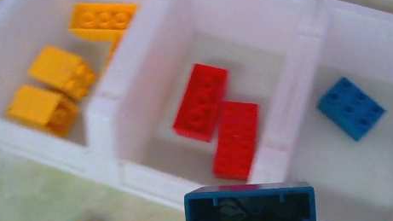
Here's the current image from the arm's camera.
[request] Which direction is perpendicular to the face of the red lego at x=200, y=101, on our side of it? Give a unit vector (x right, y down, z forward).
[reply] (-0.15, -0.30, -0.94)
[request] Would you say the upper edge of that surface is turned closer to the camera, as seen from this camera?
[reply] no
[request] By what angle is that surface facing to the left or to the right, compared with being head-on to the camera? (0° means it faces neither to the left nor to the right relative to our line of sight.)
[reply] 8° left
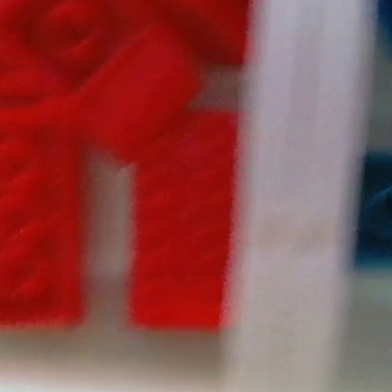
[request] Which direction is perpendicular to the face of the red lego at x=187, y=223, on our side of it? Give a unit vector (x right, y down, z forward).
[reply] (-0.14, -0.27, -0.95)
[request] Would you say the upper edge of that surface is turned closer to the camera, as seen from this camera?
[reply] no
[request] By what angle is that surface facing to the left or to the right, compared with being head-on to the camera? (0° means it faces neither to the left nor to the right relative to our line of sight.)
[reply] 9° left
